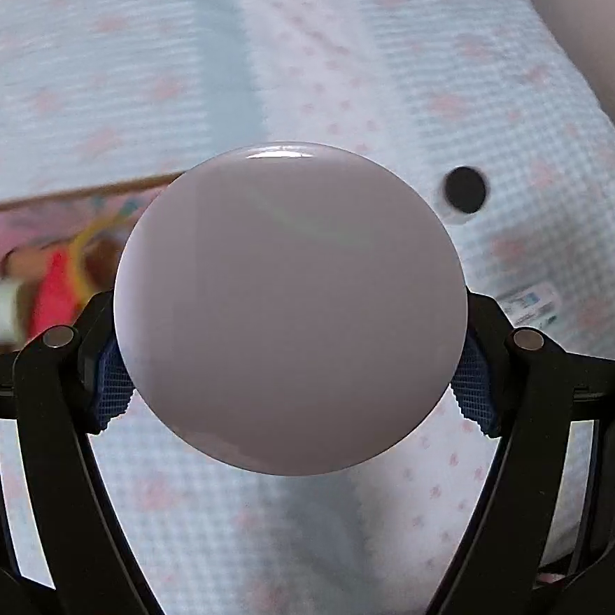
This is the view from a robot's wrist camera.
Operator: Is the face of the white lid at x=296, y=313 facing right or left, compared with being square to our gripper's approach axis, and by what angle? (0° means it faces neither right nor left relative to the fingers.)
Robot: Left by 2 degrees
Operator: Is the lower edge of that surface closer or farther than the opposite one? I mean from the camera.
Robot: Farther
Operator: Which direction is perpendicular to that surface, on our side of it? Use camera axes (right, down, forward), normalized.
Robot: (0.01, 0.13, -0.99)
